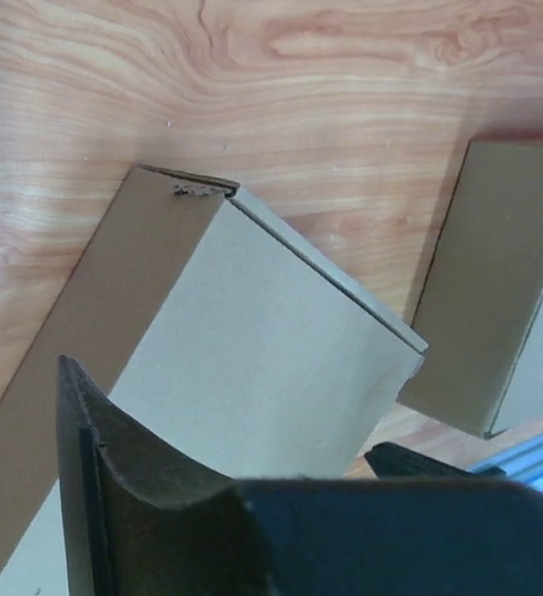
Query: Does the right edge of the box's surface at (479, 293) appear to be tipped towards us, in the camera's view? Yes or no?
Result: yes
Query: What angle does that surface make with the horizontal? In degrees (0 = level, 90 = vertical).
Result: 88 degrees
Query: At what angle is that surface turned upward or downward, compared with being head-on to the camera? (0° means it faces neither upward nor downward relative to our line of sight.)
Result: 8 degrees down
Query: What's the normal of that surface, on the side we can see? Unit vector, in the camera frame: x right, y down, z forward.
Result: x=-0.70, y=0.12, z=-0.71
